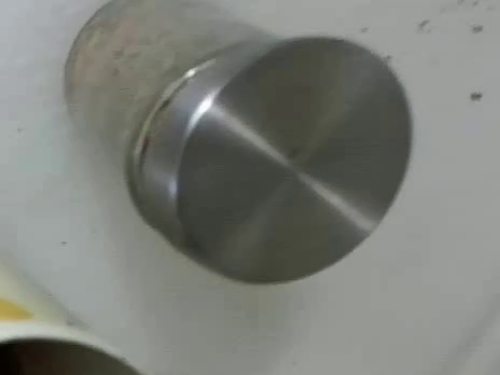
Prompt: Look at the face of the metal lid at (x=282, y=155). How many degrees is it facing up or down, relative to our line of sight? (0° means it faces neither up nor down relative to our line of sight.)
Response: up by 2 deg

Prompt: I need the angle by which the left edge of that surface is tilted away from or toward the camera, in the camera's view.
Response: toward the camera by 22 deg

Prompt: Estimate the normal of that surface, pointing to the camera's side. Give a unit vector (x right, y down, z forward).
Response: x=0.35, y=0.00, z=-0.94

